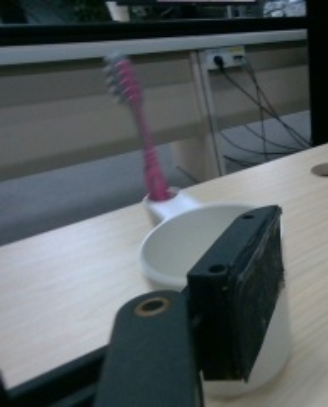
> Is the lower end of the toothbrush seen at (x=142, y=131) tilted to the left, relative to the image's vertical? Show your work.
Ends: lower (x=162, y=200); upper (x=120, y=53)
Result: No
